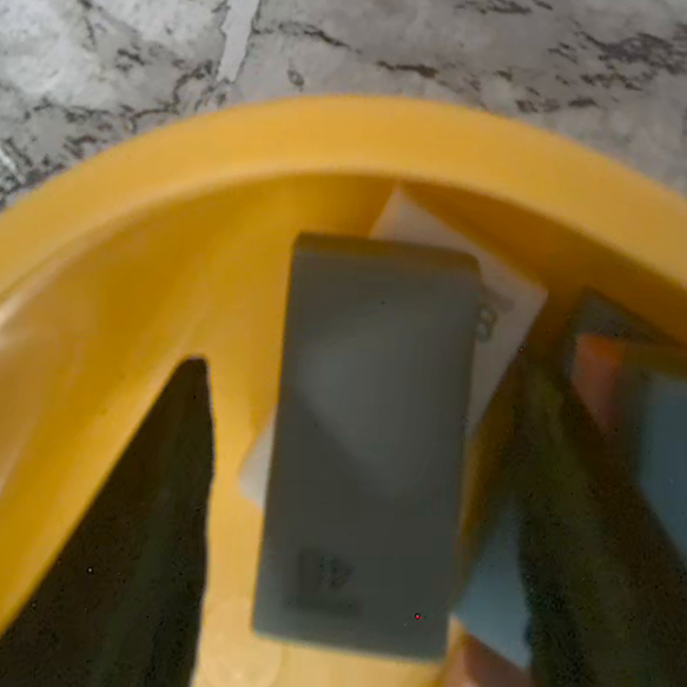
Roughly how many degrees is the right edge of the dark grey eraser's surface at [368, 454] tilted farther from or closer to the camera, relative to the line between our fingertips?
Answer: closer to the camera by 4 degrees
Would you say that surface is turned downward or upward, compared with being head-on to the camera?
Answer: downward
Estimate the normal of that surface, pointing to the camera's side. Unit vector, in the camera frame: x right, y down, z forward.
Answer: x=-0.10, y=0.29, z=-0.95
